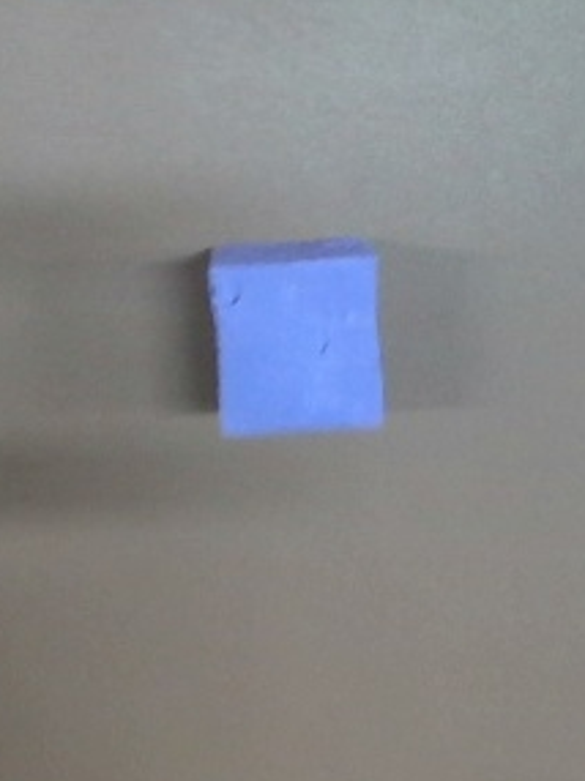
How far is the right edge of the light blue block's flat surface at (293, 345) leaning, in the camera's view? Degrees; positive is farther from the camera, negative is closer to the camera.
2
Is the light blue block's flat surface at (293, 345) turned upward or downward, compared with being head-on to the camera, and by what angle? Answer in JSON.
{"direction": "down", "degrees": 9}
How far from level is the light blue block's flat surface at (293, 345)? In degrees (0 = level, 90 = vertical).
3 deg
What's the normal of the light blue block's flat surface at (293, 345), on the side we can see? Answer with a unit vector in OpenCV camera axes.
(0.04, 0.19, -0.98)
